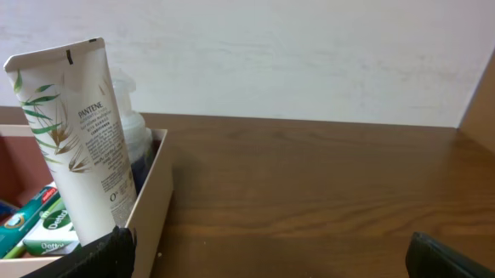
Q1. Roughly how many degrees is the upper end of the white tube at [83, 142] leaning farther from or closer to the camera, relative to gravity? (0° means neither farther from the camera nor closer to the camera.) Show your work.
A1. Ends: upper [53, 39]; lower [110, 235]
Axis, lower to upper (right, down, forward): (-0.04, -0.94, -0.34)
Up: (0.05, -0.88, -0.47)
Result: 10° farther

